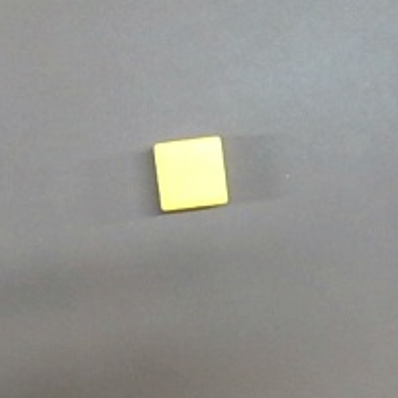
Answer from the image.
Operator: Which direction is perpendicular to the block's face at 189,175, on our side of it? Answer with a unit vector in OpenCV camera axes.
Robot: (-0.02, -0.02, -1.00)
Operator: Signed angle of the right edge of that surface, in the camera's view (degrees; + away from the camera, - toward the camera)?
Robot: -2
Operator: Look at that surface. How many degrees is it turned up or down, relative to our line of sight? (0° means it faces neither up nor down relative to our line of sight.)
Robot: 3 deg up
